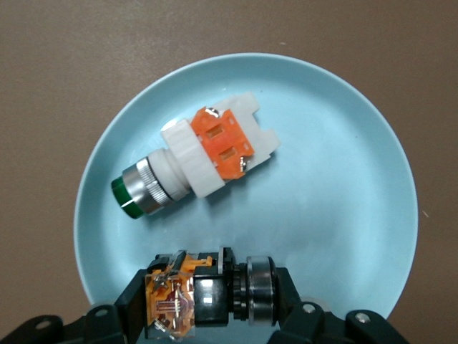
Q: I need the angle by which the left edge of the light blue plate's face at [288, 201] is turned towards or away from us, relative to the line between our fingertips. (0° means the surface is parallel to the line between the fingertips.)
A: Towards by 6°
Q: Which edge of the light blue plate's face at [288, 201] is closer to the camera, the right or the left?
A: Left
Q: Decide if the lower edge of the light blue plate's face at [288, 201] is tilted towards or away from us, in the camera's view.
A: Away
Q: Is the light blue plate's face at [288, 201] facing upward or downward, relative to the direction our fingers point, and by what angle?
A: Down by 1°
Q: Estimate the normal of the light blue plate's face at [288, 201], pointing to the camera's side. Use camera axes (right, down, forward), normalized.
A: (0.09, 0.08, -0.99)
